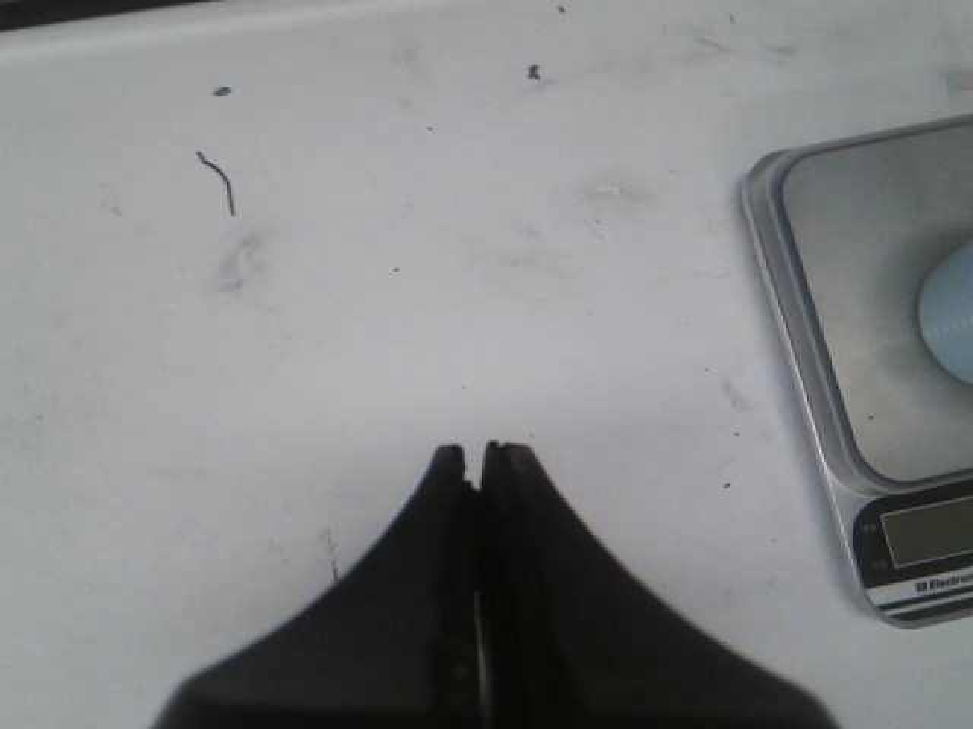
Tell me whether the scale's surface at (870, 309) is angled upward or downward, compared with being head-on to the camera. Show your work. Normal (right, down, forward): x=0.02, y=-0.14, z=-0.99
Result: upward
